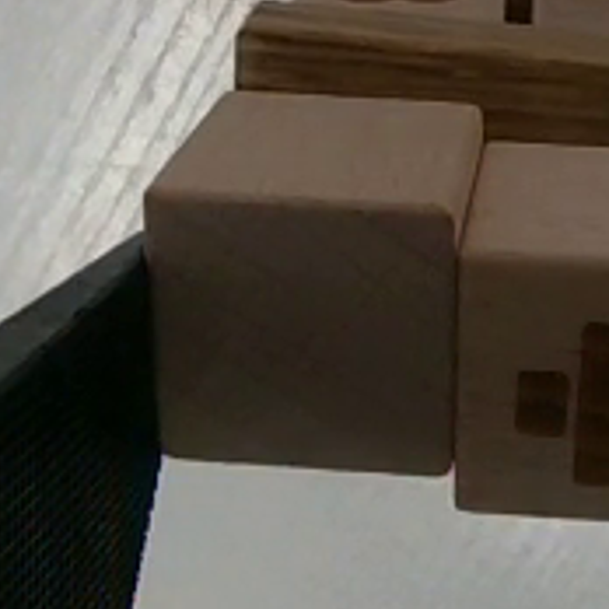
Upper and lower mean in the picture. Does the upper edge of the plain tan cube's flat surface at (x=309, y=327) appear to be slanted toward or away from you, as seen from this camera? Toward
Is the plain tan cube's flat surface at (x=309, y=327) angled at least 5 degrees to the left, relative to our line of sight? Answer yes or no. Yes
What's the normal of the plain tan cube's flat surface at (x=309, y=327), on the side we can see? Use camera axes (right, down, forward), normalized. (-0.21, 0.40, -0.89)
